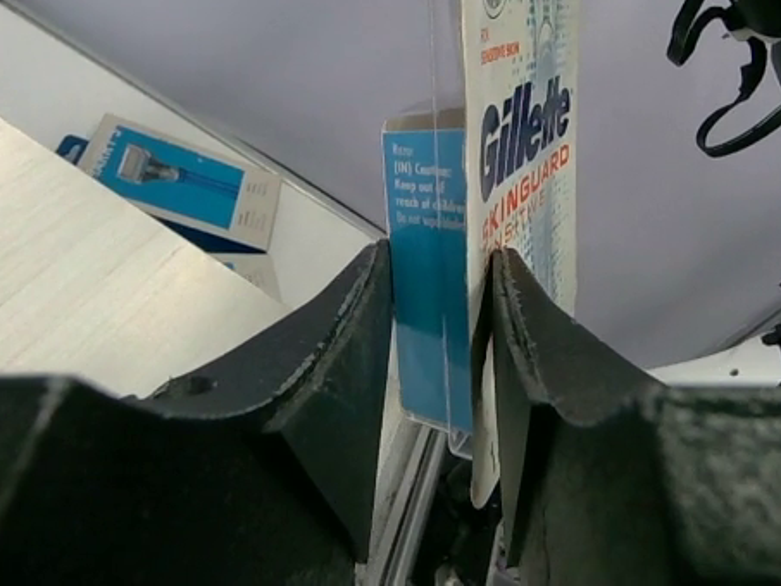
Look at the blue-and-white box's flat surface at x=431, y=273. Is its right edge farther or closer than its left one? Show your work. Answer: Normal (right, down, forward): [-0.61, 0.26, -0.75]
Result: Closer.
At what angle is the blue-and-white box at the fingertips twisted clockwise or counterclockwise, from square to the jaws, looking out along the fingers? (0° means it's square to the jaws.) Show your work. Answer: Ends: upper x=419, y=112; lower x=440, y=443
Axis, lower to upper (right, down, forward): [-0.08, -0.96, -0.26]
Fingers: [0.08, -0.87, 0.49]
Result: Counterclockwise by 5 degrees.
